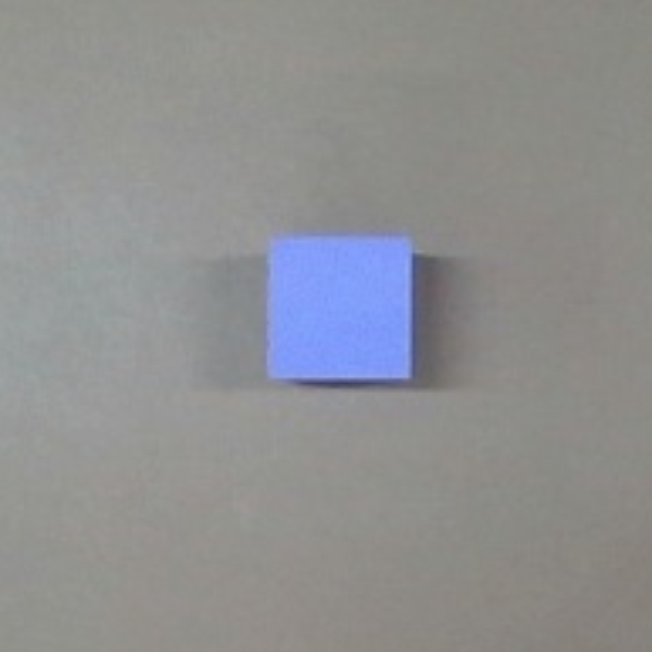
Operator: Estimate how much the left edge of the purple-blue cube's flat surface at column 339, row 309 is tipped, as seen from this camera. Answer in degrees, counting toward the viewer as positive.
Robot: 0
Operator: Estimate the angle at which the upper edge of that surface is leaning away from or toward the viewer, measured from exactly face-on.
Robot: away from the viewer by 2°
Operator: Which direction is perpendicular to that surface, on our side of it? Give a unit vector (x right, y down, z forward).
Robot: [0.00, -0.02, -1.00]
